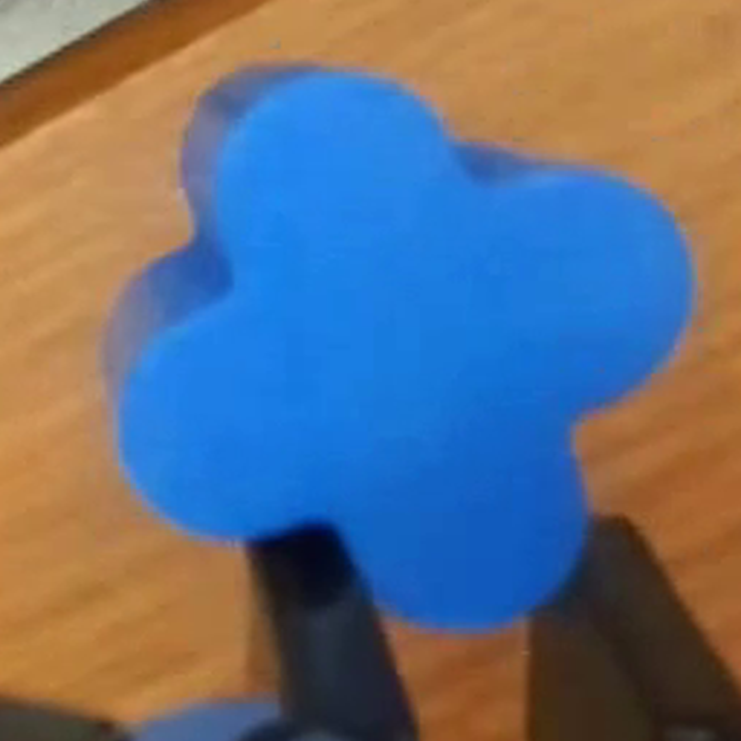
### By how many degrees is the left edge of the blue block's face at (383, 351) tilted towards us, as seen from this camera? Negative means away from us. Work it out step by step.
Normal (right, down, forward): x=0.12, y=0.17, z=-0.98
Result: 8

